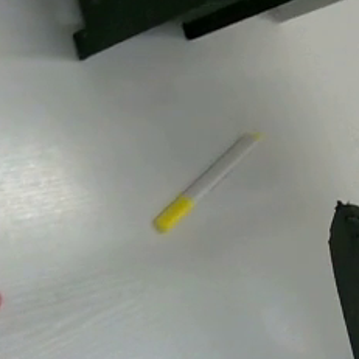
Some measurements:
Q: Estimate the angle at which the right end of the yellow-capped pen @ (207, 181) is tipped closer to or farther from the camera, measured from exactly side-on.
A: 38 deg farther from the camera
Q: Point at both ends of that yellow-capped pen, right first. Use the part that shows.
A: (257, 133) and (157, 229)
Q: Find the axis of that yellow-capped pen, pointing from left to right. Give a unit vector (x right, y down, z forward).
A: x=0.60, y=-0.55, z=0.58
